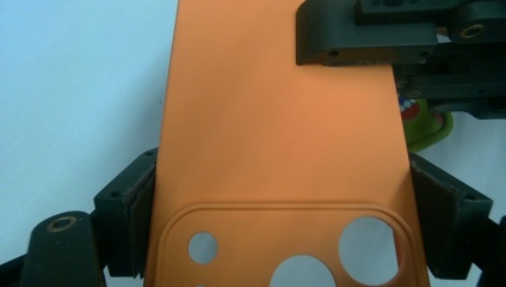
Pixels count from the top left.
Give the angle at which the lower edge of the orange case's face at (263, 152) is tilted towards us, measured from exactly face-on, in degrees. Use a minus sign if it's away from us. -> 13
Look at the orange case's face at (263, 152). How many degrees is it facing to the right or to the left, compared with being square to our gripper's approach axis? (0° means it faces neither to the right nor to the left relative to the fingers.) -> 0 degrees.
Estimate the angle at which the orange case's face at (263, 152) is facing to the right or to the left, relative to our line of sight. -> 2 degrees right.
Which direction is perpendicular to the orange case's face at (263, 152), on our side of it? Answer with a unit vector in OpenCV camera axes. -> x=0.00, y=-0.26, z=-0.97
